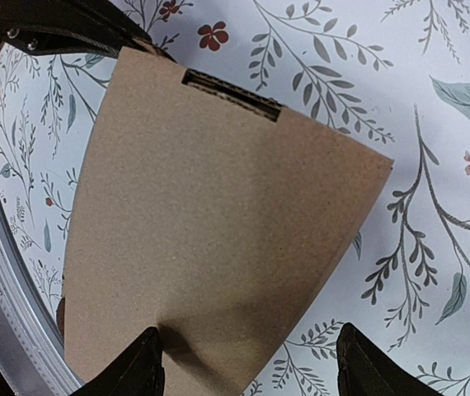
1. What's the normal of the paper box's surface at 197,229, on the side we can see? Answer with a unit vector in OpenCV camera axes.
x=-0.37, y=0.17, z=-0.91
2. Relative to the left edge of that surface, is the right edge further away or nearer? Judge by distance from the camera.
Nearer.
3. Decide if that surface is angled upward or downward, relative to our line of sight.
Down.
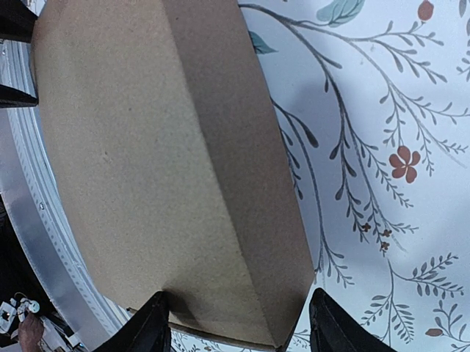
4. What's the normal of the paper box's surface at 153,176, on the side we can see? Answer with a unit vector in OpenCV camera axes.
x=-0.47, y=0.30, z=-0.83
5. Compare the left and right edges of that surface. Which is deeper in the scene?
Left.
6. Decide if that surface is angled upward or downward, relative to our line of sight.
Down.
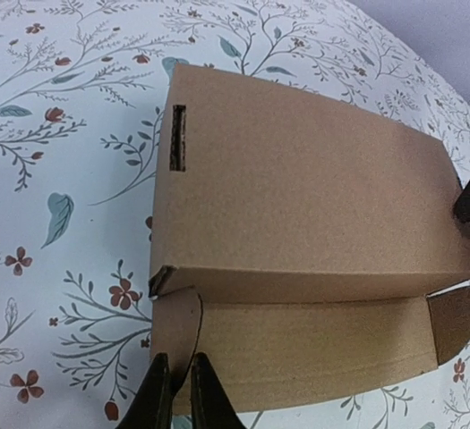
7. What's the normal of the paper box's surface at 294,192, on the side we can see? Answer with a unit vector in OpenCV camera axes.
x=0.31, y=-0.42, z=-0.86
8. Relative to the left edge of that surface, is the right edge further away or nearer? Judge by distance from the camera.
Further away.
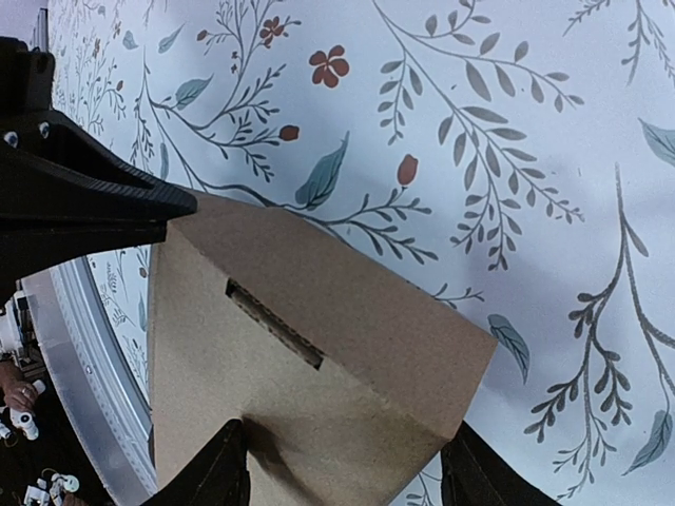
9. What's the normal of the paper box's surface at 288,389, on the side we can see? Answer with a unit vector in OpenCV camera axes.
x=-0.54, y=0.17, z=-0.83
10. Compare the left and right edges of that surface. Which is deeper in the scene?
Left.
